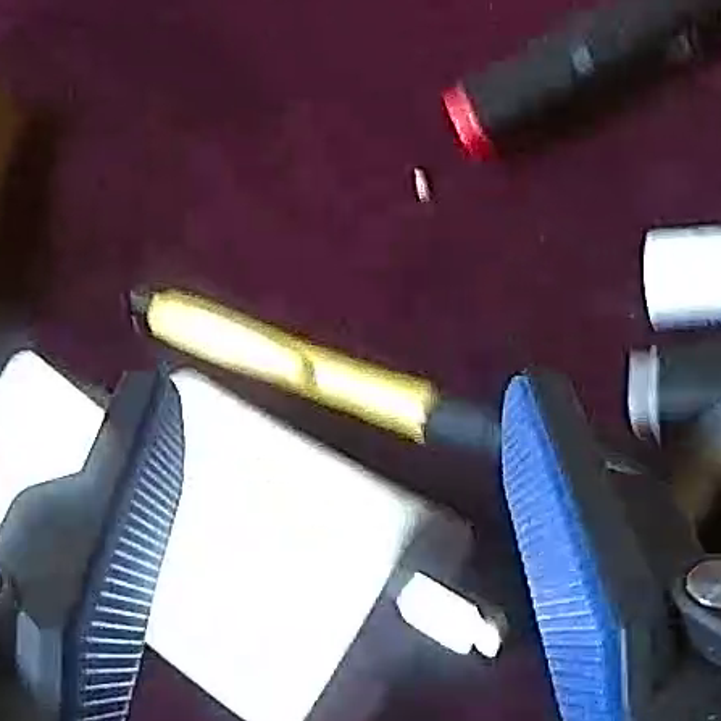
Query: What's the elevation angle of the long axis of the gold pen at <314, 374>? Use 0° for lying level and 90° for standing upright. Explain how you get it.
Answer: Ends: right <500, 441>; left <129, 302>
Axis, left to right (right, down, forward): [0.84, 0.30, -0.46]
Up: [-0.42, -0.31, -0.86]
Result: 3°
